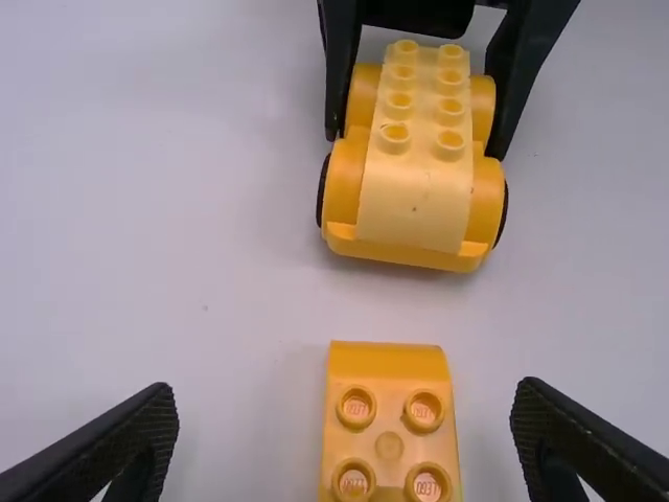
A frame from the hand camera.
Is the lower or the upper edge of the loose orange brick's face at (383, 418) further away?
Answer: upper
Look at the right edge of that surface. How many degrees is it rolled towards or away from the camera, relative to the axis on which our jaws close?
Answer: 0°
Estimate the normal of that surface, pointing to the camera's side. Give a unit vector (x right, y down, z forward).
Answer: [-0.03, -0.54, -0.84]
